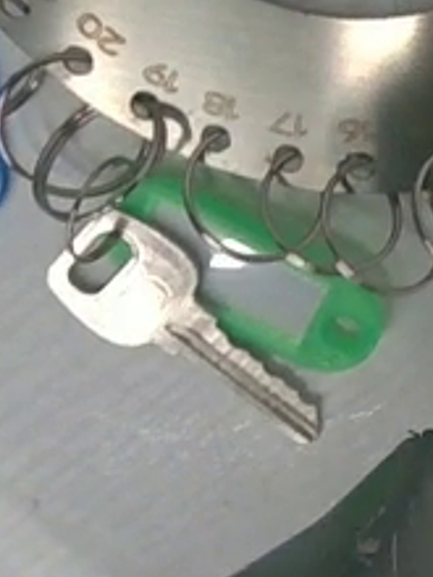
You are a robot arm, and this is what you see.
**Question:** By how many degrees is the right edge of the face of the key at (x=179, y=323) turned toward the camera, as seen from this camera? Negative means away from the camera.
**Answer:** 14

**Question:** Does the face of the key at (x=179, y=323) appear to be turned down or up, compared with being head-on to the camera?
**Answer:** down

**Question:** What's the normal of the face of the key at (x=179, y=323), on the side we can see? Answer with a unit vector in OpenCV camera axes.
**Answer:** (-0.20, 0.35, -0.92)

